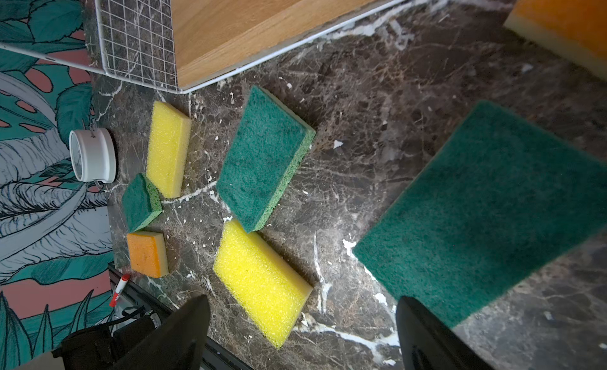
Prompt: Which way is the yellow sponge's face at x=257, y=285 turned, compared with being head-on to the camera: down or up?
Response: down

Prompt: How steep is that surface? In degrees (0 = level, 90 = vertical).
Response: 1 degree

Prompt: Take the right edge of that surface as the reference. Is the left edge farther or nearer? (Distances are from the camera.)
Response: farther

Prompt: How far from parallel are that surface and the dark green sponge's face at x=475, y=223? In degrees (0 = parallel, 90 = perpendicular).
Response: 1 degree

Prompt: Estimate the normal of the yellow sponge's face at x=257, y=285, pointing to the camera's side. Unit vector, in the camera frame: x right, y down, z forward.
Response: x=-0.55, y=0.08, z=-0.83

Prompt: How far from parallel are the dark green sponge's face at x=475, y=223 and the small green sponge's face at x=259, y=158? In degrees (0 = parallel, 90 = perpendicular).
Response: 1 degree

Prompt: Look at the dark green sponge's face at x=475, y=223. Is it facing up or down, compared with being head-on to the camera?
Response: down

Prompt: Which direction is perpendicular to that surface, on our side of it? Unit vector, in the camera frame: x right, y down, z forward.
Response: x=-0.54, y=0.10, z=-0.83

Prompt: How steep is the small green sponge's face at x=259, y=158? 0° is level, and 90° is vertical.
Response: 0 degrees

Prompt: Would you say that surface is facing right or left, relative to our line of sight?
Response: left

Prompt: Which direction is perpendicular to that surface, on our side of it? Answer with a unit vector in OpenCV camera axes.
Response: x=-0.55, y=0.11, z=-0.83

